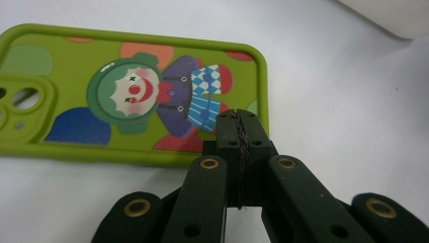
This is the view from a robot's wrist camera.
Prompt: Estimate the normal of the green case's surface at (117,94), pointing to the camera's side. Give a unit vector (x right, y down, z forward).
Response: [0.11, -0.36, -0.93]

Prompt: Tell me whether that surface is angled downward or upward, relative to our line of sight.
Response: Up

